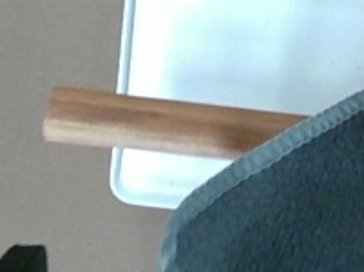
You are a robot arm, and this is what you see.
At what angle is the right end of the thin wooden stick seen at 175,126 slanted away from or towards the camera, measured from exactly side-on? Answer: Towards the camera by 9°
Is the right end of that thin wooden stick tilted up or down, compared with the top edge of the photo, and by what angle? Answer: Down by 5°
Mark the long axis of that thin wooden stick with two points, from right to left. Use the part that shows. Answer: 299,137 and 45,115
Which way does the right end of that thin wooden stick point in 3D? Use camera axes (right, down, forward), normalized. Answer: [0.99, 0.10, -0.14]
